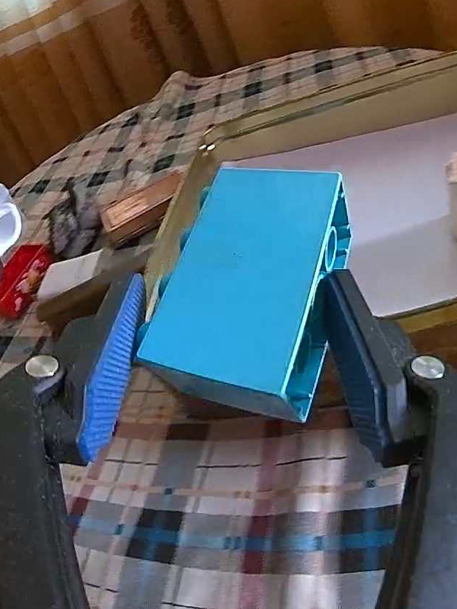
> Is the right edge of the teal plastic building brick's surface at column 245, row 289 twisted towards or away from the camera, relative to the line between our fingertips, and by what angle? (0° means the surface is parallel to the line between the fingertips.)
Towards the camera by 16°
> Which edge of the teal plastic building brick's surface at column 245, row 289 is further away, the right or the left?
The left edge
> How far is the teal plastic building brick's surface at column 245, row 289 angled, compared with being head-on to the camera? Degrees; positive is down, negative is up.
-30
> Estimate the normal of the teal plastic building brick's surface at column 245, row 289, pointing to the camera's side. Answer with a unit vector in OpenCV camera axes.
x=-0.27, y=-0.45, z=-0.85
